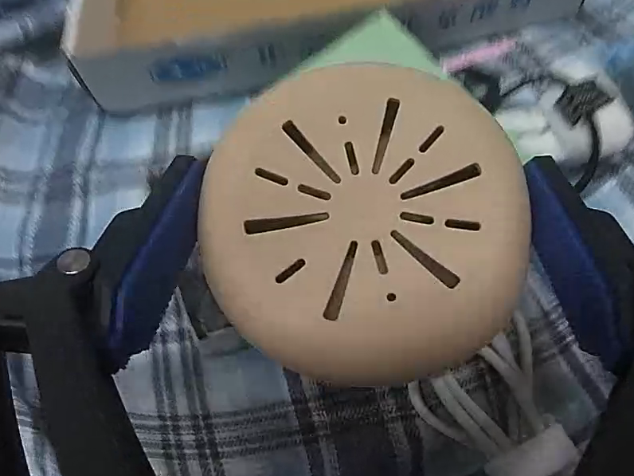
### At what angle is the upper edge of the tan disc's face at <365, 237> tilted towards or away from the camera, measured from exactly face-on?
away by 15 degrees

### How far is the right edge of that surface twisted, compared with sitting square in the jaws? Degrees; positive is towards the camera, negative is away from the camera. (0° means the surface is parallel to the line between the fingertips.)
1

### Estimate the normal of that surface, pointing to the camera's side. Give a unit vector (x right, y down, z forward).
x=-0.09, y=-0.26, z=-0.96

